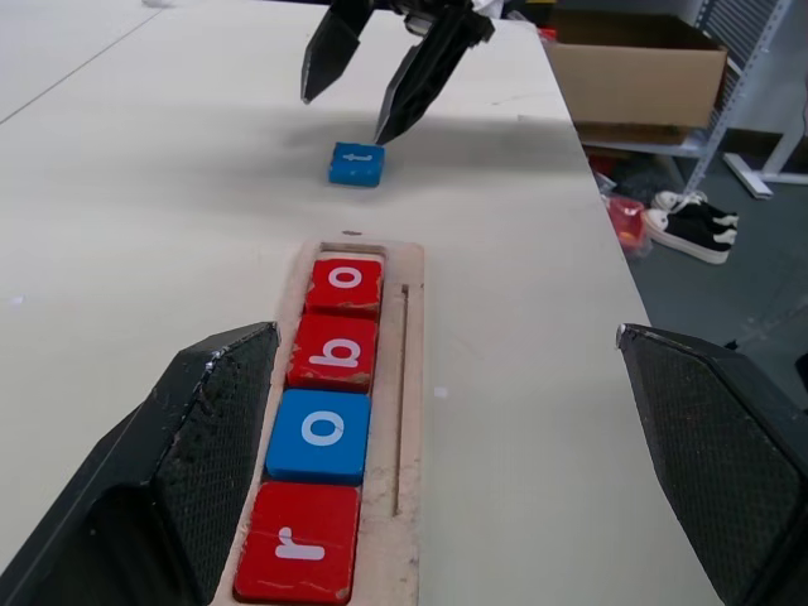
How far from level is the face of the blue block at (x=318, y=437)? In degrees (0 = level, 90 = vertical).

1 degree

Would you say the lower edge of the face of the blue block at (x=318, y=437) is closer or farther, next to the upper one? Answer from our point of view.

closer

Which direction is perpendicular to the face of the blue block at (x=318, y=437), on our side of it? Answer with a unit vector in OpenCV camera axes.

[0.07, -0.73, -0.68]

